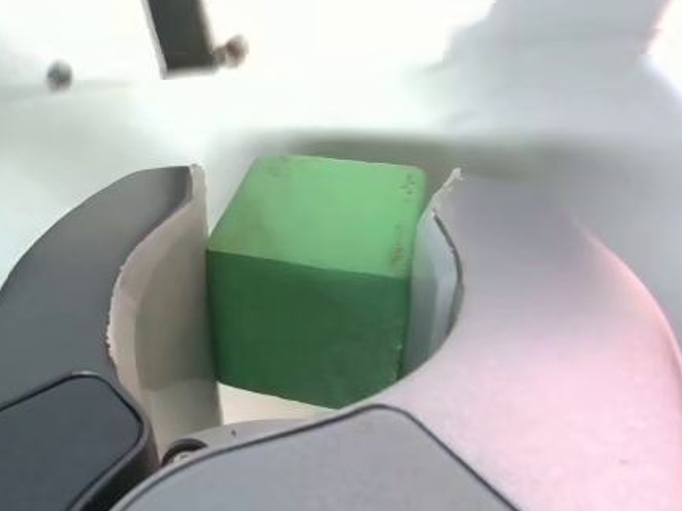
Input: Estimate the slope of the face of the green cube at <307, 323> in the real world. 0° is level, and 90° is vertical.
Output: 5°
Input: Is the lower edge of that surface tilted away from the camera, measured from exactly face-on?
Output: yes
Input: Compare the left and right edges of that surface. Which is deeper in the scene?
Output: left
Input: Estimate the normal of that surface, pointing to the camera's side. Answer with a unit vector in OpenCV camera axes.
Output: x=-0.15, y=0.48, z=-0.86
